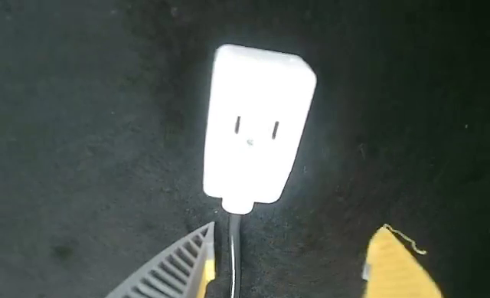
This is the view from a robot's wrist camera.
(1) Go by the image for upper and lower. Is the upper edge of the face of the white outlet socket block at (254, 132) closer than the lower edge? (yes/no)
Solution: Yes.
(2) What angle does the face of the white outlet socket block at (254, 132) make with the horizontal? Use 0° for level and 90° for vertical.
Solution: 5°.
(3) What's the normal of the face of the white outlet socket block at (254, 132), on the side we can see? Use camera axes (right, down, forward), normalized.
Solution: [0.03, 0.50, -0.87]
